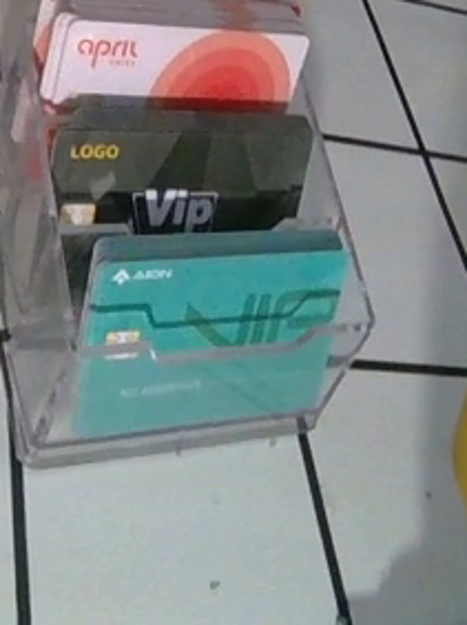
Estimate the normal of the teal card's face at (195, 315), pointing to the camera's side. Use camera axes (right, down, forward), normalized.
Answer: x=0.54, y=0.44, z=-0.72
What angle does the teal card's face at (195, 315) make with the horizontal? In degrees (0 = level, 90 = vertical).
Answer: 50°
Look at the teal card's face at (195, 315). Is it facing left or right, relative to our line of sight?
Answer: right
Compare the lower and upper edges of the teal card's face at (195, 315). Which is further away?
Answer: lower
